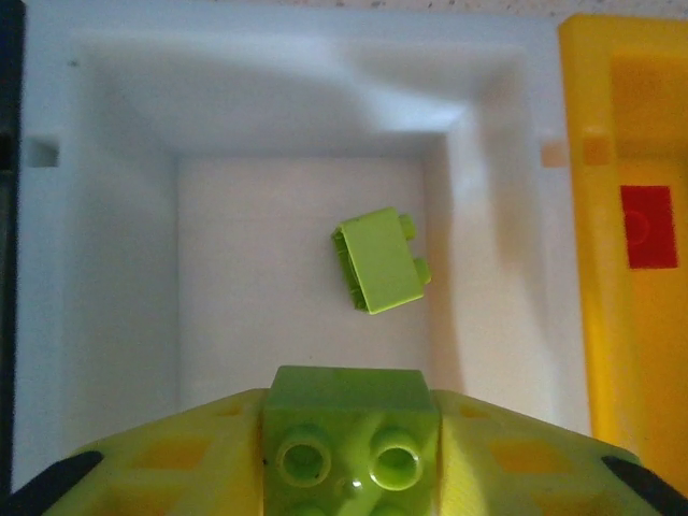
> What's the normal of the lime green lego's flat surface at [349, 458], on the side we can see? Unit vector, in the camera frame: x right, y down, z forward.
(0.02, 0.16, -0.99)
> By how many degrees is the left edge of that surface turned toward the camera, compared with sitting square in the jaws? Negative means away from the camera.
2
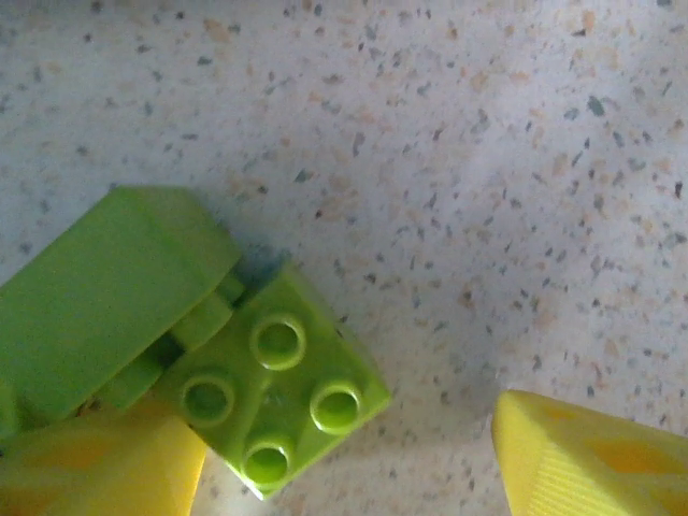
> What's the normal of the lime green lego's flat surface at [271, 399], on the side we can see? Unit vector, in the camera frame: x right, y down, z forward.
(0.14, 0.12, -0.98)
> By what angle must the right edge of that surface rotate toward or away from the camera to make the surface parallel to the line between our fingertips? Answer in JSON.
{"turn": "toward", "degrees": 9}
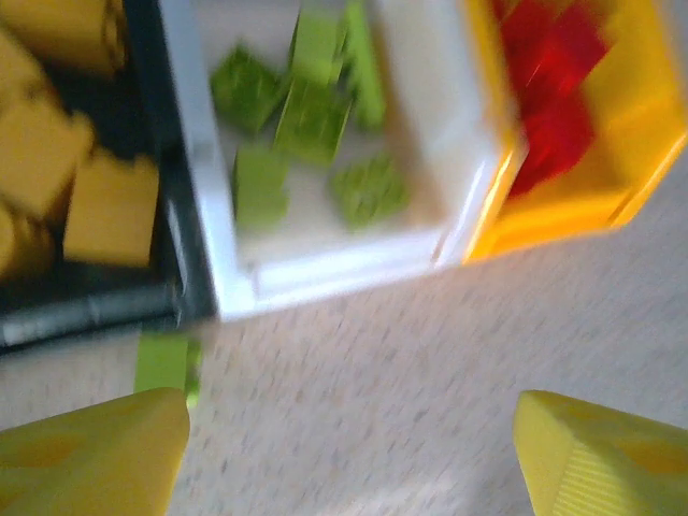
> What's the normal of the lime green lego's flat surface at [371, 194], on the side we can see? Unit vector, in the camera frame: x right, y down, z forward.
(0.27, -0.07, -0.96)
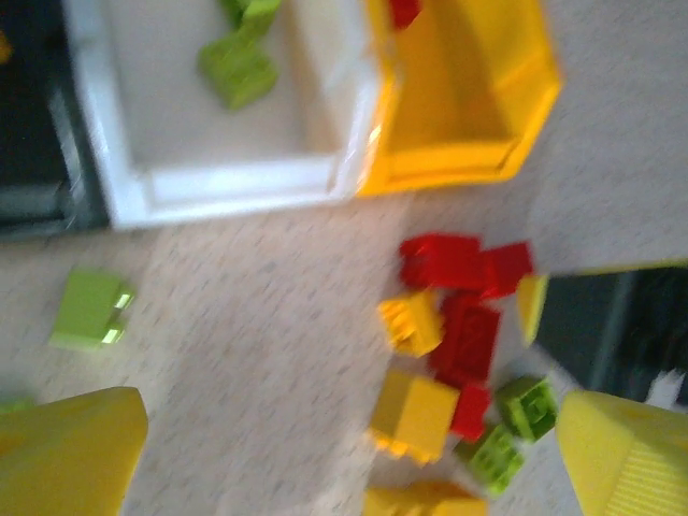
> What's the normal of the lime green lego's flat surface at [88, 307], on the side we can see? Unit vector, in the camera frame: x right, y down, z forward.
(0.37, -0.14, -0.92)
